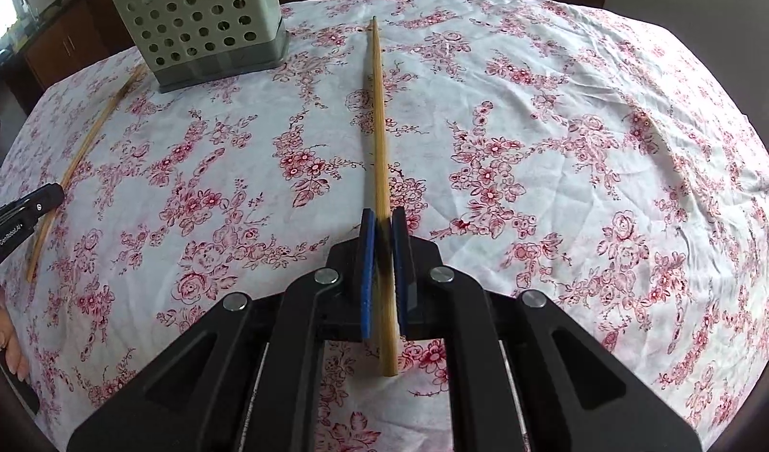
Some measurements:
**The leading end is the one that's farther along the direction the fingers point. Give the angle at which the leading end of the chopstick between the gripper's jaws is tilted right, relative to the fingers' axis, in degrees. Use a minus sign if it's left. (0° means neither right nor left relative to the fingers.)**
-3

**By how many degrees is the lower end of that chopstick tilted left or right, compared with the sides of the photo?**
2 deg right

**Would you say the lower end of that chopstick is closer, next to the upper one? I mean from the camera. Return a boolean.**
true

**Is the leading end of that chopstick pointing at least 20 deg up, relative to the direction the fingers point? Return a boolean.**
true

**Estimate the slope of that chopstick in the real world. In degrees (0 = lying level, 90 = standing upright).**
1 deg

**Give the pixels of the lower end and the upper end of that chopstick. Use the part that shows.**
390,376 and 375,16

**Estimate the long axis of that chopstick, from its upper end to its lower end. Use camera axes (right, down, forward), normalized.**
x=0.04, y=0.91, z=-0.41

